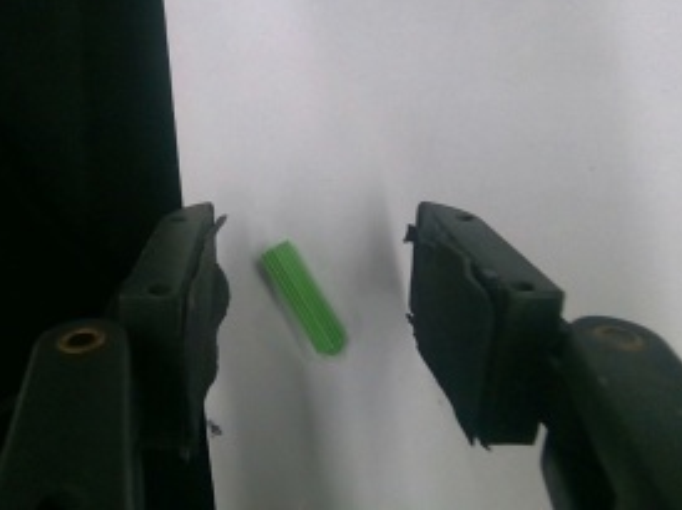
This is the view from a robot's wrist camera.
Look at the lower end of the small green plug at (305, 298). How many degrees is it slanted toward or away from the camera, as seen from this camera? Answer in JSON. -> {"direction": "away", "degrees": 9}
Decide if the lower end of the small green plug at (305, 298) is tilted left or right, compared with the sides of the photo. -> right
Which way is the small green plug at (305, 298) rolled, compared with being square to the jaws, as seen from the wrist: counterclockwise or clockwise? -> counterclockwise
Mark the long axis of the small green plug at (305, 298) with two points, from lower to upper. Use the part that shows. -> (338, 352) and (273, 246)
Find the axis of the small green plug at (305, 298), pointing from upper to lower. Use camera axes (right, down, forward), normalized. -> x=0.51, y=0.85, z=0.12
